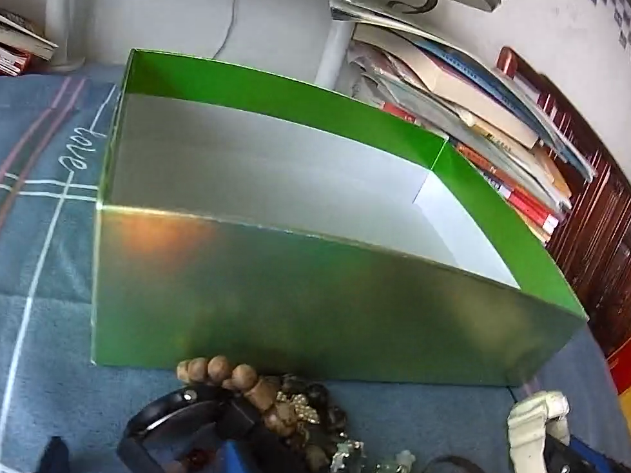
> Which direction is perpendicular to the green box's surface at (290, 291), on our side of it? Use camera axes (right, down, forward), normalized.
(0.27, 0.63, -0.73)
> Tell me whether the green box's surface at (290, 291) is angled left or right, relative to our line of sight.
right
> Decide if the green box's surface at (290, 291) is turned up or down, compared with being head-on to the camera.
down
